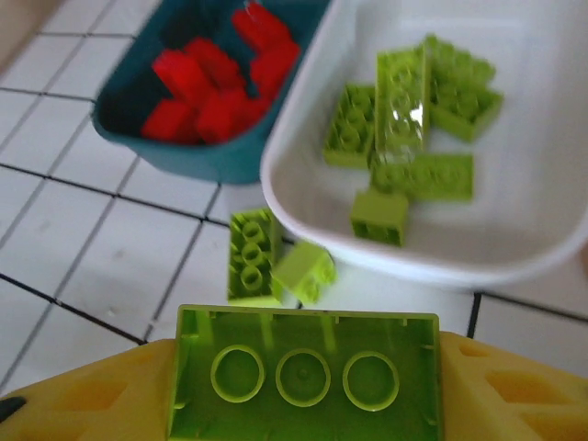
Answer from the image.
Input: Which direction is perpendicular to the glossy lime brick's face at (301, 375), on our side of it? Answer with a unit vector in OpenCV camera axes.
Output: [-0.04, -0.26, -0.96]
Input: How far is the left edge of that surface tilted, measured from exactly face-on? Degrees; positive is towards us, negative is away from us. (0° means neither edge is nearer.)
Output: -1
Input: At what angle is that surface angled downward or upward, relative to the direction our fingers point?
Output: up by 41 deg
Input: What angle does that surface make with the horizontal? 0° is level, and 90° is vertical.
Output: 18 deg
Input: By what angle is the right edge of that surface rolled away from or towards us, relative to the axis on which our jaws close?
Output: towards by 1 deg
